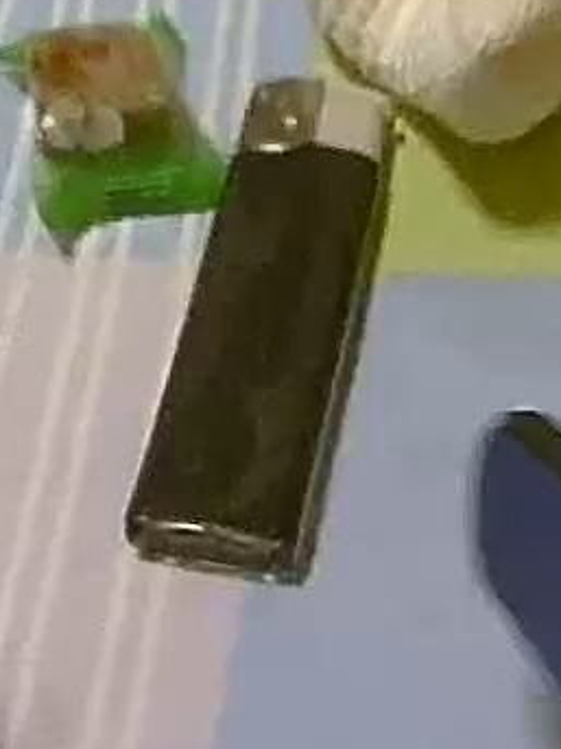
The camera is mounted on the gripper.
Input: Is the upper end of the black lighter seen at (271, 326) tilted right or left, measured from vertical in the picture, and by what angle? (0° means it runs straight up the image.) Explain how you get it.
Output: Ends: upper (320, 77); lower (219, 573)
Result: 11° right
